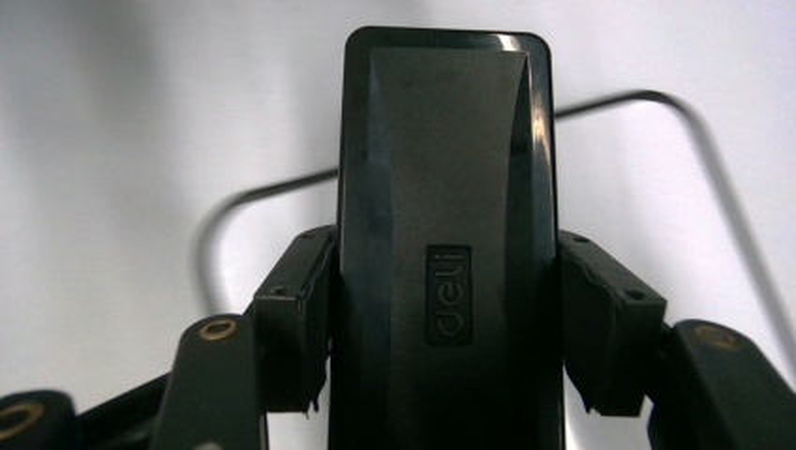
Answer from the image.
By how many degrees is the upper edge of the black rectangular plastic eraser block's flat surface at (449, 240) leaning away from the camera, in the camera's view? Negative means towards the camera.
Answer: 5
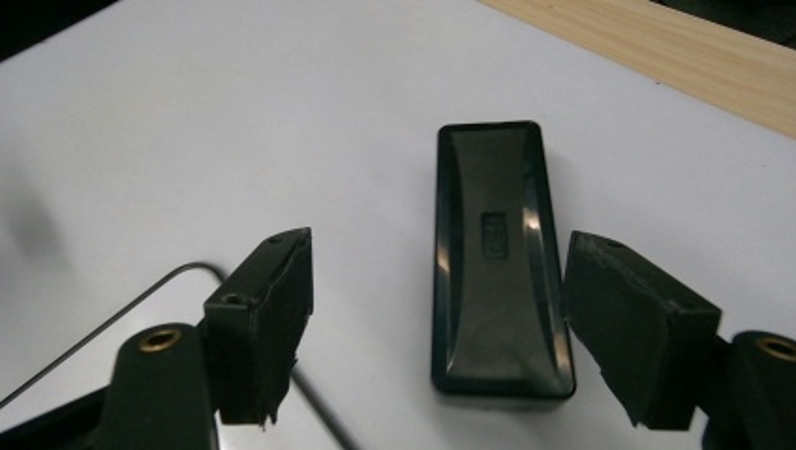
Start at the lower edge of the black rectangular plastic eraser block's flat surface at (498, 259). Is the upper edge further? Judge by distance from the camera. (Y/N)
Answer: Y
